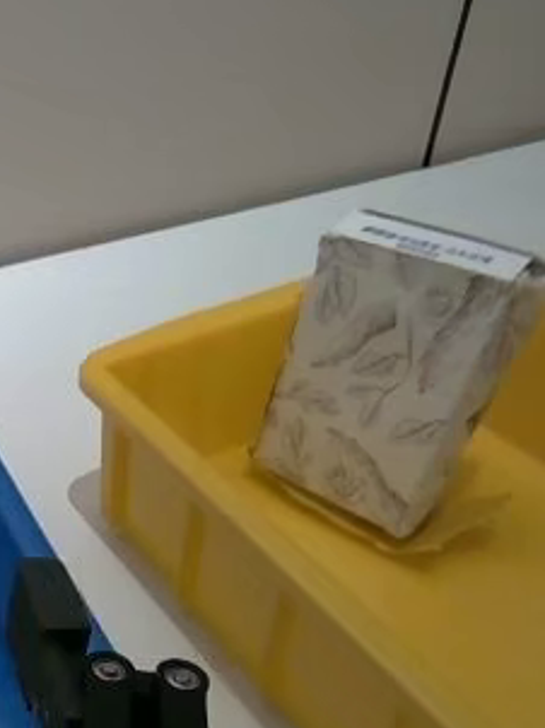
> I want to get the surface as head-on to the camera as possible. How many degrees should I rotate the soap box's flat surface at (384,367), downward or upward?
Turn it 18 deg upward
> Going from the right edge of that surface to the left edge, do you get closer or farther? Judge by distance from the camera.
Farther
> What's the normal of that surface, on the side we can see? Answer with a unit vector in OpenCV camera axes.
(-0.55, 0.26, -0.79)
